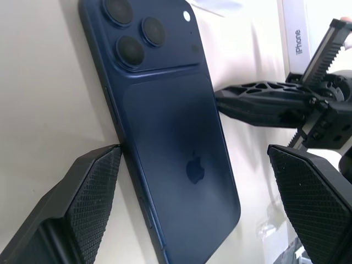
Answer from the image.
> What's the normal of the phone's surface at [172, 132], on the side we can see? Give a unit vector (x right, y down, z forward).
x=0.70, y=-0.04, z=-0.71
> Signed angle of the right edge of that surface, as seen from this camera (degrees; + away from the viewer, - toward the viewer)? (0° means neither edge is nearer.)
43
